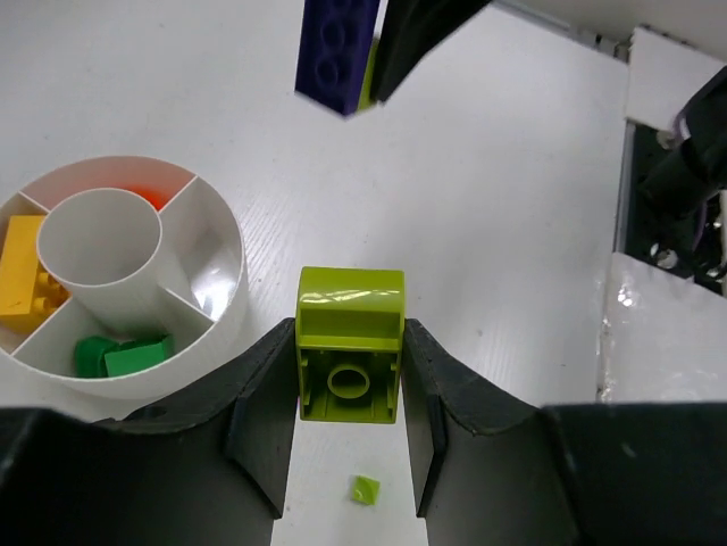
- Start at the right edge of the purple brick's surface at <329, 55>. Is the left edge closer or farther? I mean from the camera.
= Farther
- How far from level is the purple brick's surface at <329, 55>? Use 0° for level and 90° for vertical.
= 70°
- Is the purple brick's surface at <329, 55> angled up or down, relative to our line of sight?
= Down
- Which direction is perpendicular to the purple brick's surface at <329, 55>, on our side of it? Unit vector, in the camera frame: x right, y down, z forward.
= (-0.53, 0.47, -0.71)
